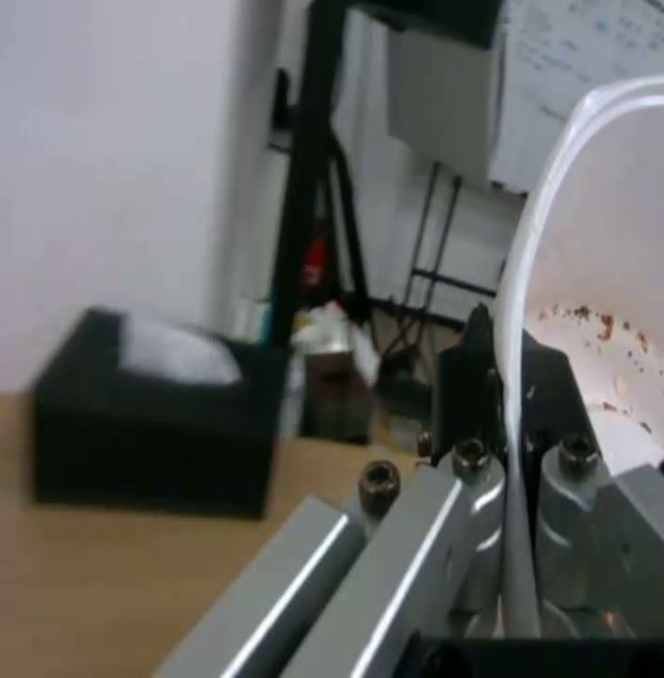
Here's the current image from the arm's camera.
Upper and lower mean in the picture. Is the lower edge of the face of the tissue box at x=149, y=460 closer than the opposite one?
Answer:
No.
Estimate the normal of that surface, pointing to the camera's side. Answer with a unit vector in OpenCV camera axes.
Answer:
[0.05, 0.48, -0.88]
